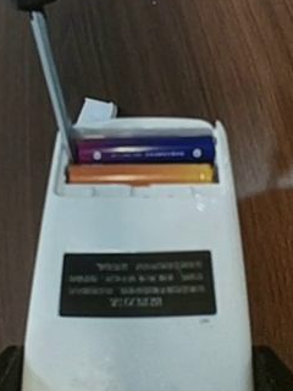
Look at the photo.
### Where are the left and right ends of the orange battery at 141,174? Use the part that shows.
68,173 and 213,174

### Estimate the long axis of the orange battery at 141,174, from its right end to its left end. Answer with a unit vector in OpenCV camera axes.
(-1.00, 0.00, -0.01)

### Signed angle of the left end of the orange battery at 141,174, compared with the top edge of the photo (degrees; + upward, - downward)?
0

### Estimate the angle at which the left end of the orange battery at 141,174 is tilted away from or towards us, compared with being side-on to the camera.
0°

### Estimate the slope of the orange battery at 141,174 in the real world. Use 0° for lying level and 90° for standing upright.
35°

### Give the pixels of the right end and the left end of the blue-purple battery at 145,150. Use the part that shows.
214,148 and 77,151

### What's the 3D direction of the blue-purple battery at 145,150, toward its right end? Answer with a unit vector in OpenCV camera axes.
(1.00, -0.02, -0.03)

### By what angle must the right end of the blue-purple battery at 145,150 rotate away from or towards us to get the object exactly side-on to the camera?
Turn it away from us by 1°

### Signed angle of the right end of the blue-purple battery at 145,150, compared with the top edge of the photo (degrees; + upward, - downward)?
1

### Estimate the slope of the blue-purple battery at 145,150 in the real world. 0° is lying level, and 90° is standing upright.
33°

